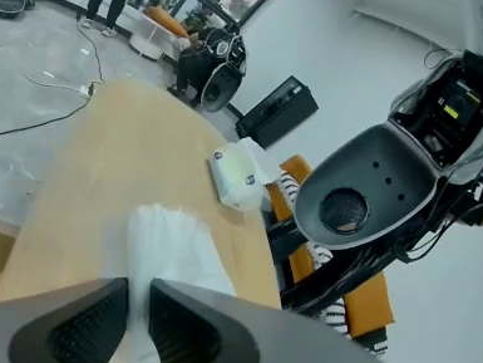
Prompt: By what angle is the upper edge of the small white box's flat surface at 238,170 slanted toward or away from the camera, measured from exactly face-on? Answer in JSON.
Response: {"direction": "away", "degrees": 33}

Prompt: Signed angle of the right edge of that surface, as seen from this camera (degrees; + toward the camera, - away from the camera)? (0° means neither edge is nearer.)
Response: 0

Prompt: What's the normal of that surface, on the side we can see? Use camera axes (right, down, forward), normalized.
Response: (0.02, -0.50, -0.87)

